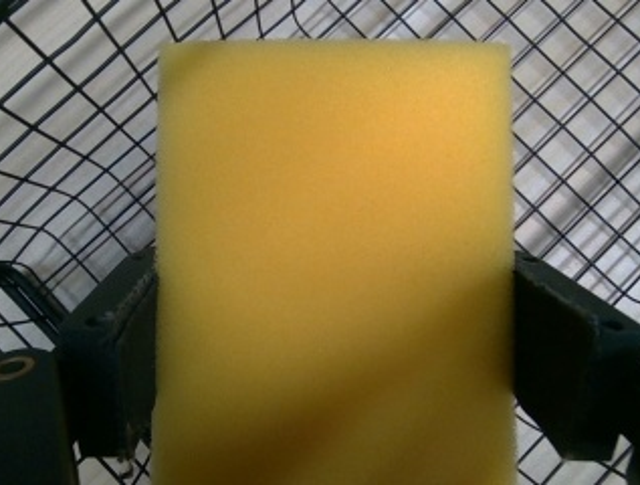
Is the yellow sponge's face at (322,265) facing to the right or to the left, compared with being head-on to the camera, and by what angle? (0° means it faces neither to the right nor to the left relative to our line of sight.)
5° right
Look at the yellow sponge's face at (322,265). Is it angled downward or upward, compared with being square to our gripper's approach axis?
up
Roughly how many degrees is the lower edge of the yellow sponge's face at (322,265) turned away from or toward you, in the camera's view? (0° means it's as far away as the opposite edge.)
4° away
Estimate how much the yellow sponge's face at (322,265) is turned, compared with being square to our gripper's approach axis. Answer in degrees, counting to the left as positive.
0
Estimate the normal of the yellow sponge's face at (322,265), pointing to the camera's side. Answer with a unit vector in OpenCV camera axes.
[0.08, 0.02, -1.00]
